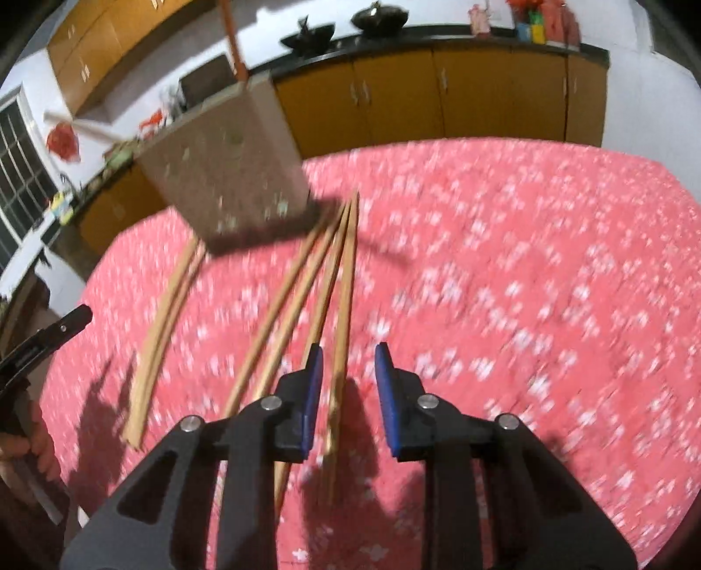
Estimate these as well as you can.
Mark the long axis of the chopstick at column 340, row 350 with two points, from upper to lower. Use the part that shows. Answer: column 355, row 193 and column 326, row 504
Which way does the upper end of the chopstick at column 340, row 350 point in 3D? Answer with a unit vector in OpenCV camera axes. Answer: [0.07, -0.79, 0.61]
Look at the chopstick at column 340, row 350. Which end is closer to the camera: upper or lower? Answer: lower
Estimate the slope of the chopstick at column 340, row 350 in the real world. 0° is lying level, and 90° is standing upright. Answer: 1°
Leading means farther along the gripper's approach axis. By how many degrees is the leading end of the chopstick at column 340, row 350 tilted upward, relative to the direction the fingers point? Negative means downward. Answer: 38
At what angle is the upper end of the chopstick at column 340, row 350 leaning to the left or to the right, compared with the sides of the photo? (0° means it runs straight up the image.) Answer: right by 5°
